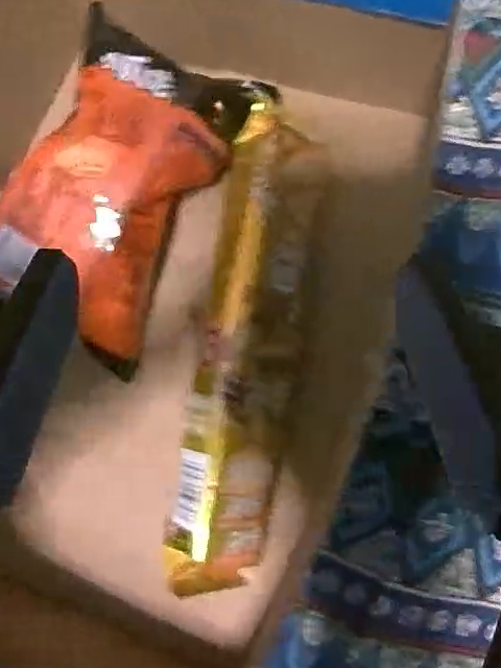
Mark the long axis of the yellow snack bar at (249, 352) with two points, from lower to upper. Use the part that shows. (206, 600) and (286, 98)
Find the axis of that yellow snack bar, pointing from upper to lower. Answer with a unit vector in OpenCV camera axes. [-0.15, 0.98, -0.10]
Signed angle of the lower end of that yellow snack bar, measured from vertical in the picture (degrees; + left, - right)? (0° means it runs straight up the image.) 9
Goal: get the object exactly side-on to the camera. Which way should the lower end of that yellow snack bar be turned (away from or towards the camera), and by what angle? turn it away from the camera by 5 degrees
